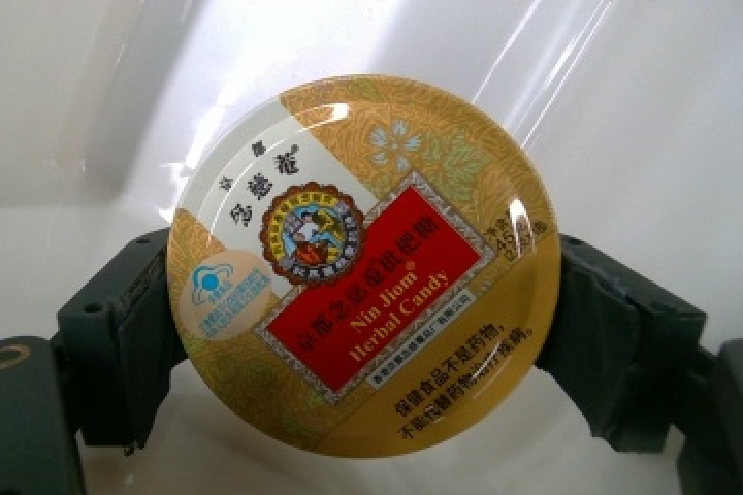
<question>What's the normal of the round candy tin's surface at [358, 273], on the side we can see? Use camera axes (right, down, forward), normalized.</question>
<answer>[0.10, 0.17, -0.98]</answer>
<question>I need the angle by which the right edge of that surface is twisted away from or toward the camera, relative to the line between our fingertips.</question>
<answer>2° toward</answer>
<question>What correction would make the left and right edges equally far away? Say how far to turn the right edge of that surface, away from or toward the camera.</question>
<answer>Turn it 4° toward the camera</answer>
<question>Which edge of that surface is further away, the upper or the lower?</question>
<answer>Lower</answer>
